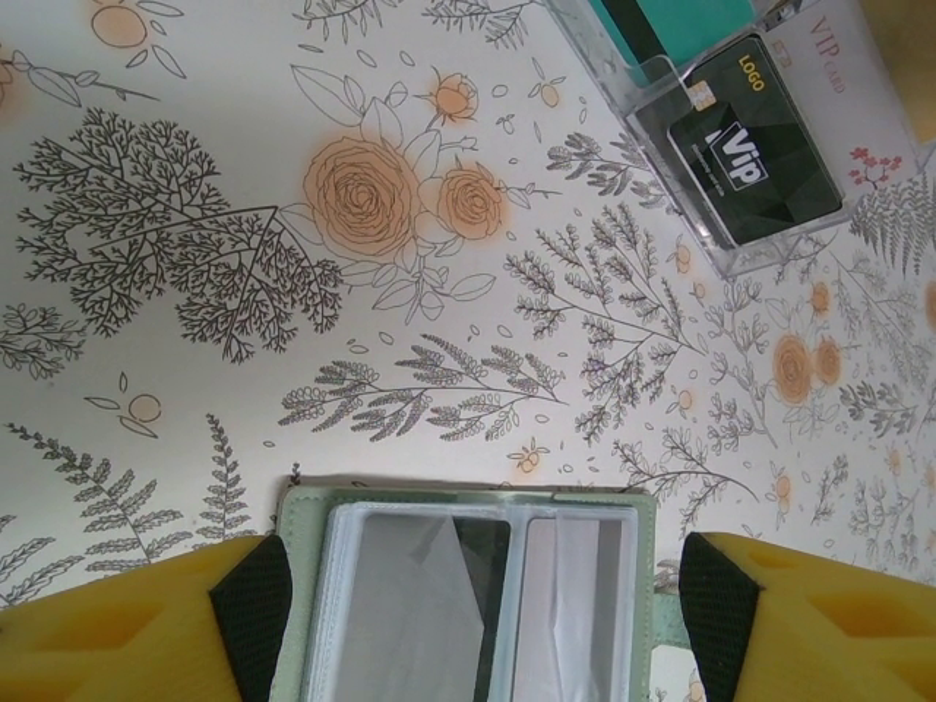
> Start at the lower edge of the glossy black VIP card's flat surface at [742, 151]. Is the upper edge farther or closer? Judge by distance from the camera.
closer
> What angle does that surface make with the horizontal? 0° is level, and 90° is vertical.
73 degrees
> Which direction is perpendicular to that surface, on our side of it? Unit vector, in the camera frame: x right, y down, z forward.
(-0.40, 0.65, -0.64)
